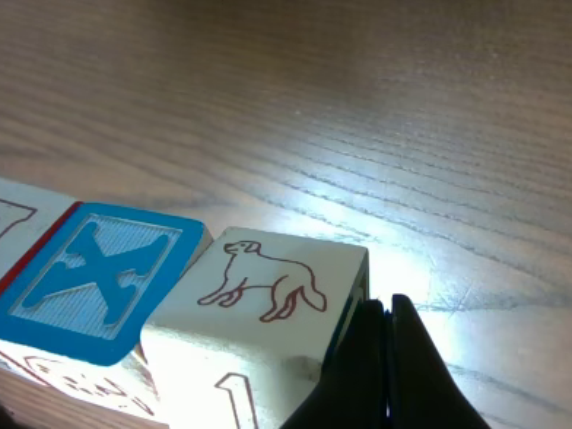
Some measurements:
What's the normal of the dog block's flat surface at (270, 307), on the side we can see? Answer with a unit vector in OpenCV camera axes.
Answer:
x=-0.09, y=-0.79, z=-0.60
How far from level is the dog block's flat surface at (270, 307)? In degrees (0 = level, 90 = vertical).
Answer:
70 degrees.
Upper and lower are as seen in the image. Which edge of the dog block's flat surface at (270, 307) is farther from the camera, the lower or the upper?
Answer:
Upper.
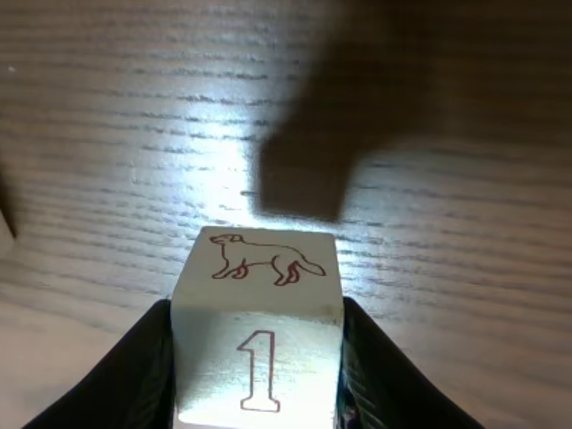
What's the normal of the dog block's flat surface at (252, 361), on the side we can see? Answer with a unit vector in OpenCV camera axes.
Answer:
x=-0.02, y=0.39, z=-0.92
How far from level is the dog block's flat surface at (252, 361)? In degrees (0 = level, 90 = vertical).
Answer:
11 degrees.
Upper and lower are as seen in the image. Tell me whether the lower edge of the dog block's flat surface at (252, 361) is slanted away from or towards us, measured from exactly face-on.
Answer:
Away.
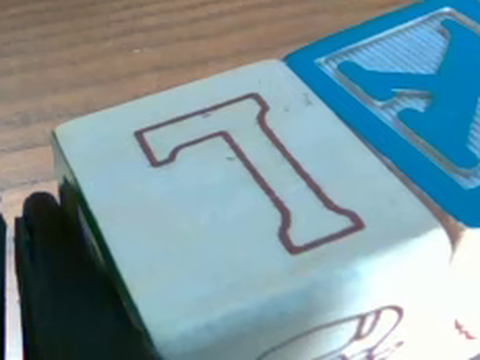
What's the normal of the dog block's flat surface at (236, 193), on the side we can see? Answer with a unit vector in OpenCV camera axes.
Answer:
x=0.10, y=-0.58, z=-0.81
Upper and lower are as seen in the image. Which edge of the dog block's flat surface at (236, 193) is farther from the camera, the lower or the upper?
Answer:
Upper.
